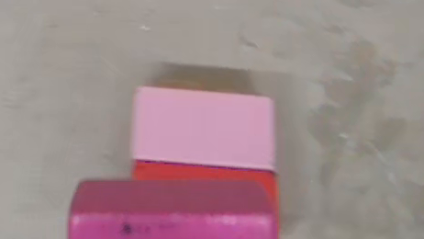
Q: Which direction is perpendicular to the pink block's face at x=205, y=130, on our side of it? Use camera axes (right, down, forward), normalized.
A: [0.14, -0.28, -0.95]
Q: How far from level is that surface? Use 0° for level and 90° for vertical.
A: 0°
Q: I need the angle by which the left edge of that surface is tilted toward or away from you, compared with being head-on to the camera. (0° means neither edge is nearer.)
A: toward me by 8°
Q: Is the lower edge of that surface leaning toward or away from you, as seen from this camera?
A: toward me
